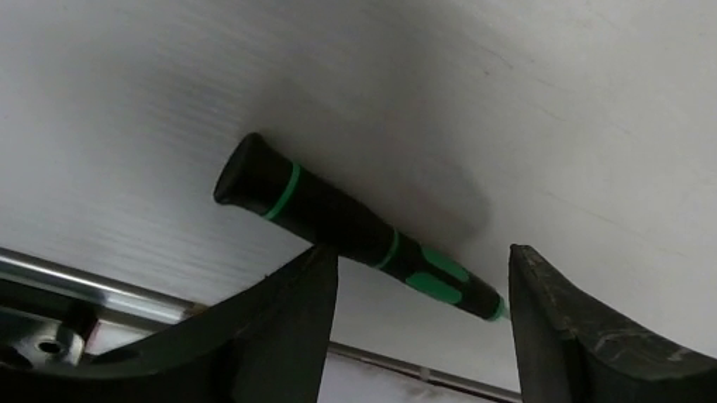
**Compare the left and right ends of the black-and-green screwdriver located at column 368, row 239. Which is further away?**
Right.

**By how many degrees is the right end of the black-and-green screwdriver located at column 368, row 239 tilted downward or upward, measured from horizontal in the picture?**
Down by 29 degrees.

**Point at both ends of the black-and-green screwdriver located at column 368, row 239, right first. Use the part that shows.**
column 505, row 313 and column 227, row 162

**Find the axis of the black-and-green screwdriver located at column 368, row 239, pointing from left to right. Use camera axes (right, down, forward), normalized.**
[0.77, 0.46, 0.44]

